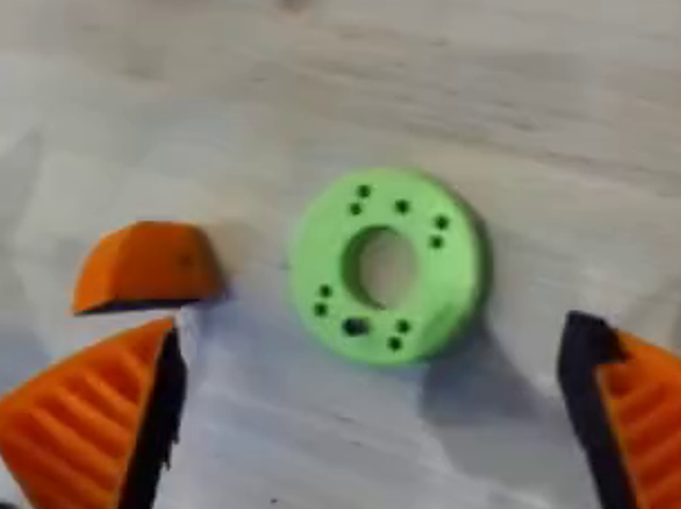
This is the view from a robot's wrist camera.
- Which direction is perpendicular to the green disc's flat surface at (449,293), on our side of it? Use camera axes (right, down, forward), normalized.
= x=-0.37, y=-0.03, z=-0.93
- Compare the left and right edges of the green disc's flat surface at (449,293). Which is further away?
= left
